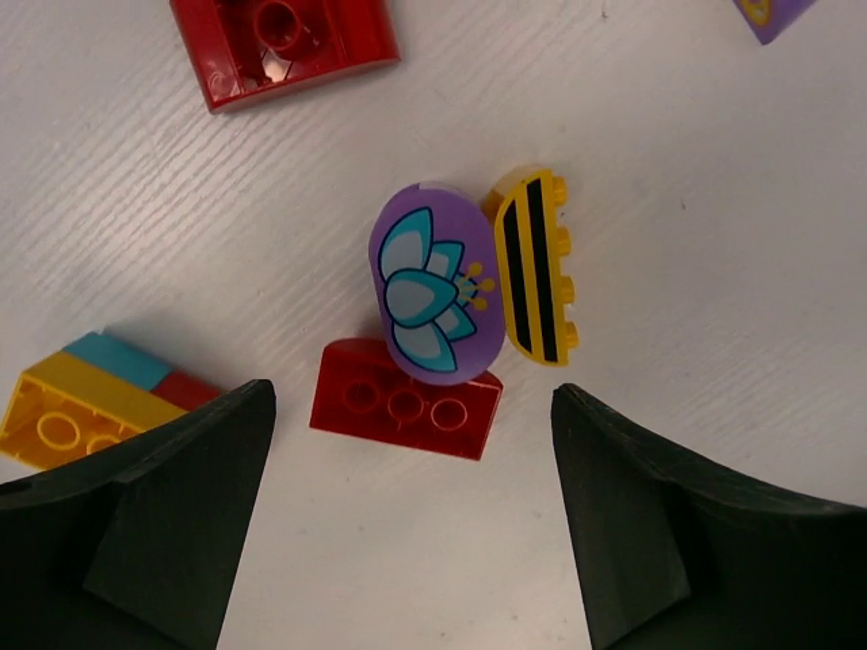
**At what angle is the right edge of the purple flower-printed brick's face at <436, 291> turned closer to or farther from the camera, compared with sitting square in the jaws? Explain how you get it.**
Normal (right, down, forward): (0.03, 0.32, -0.95)
Line between the fingertips: (1.00, 0.00, 0.01)
Result: Farther by 2°.

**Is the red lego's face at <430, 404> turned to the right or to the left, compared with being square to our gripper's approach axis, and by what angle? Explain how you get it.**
Normal (right, down, forward): (0.04, 0.33, -0.94)
Fingers: (0.00, -0.76, 0.65)
Result: Right by 3°.

